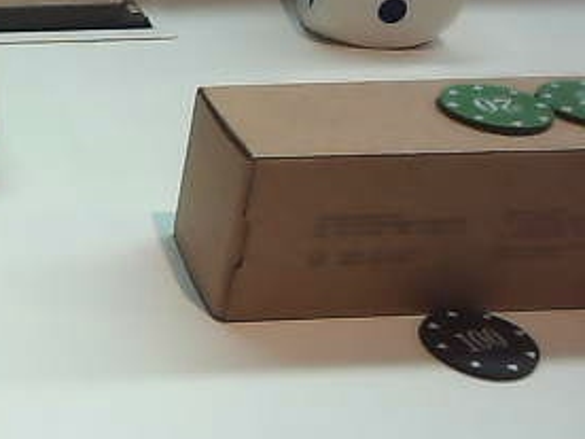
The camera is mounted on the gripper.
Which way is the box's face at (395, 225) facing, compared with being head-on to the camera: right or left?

Right

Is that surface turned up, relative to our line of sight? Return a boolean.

False

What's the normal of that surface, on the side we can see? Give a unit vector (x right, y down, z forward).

x=0.36, y=0.47, z=-0.80

